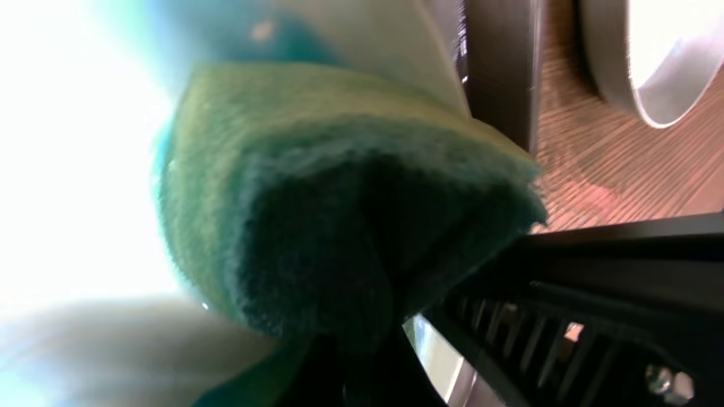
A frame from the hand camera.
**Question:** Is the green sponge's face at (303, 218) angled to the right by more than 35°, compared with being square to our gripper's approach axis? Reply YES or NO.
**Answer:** NO

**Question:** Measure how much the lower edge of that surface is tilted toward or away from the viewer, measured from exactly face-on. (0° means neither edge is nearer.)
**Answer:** Away by 16°.

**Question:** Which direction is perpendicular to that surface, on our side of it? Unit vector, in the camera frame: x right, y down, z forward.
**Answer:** (0.23, 0.24, -0.94)

